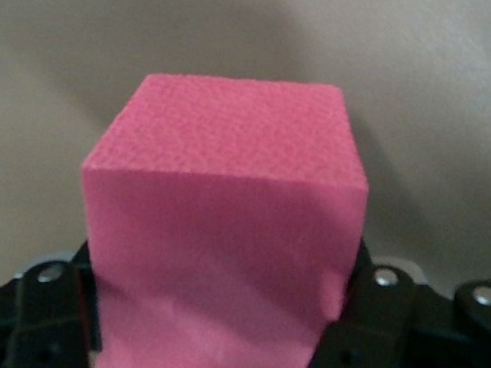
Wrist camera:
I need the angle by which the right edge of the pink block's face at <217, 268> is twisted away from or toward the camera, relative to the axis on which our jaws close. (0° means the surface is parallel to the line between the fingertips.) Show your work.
Normal (right, down, forward): (-0.08, 0.53, -0.85)
Line between the fingertips: (1.00, -0.01, -0.04)
Result: 3° toward the camera

